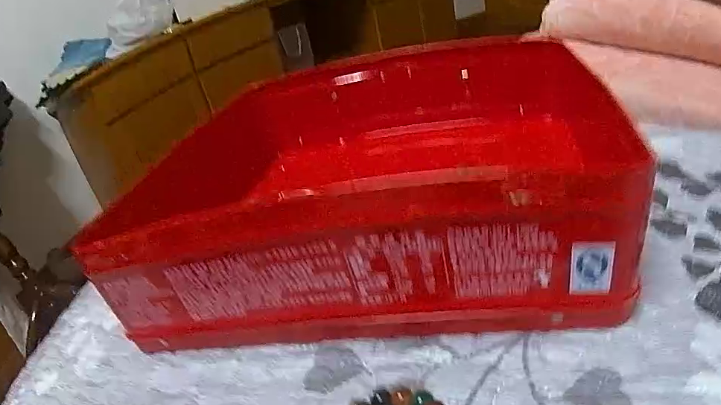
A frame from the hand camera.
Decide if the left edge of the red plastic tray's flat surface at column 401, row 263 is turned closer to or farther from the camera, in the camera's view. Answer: Farther.
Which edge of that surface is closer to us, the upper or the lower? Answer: Upper.
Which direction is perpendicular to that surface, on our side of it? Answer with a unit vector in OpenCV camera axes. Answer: [-0.21, 0.51, -0.84]
